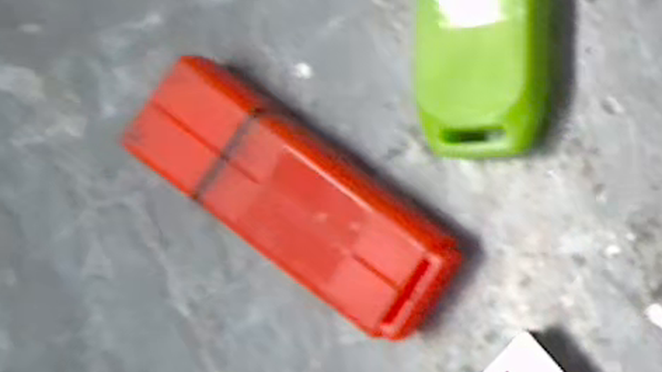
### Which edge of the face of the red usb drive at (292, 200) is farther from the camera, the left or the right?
the left edge

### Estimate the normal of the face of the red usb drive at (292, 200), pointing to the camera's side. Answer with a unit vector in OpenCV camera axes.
(-0.58, -0.04, -0.82)

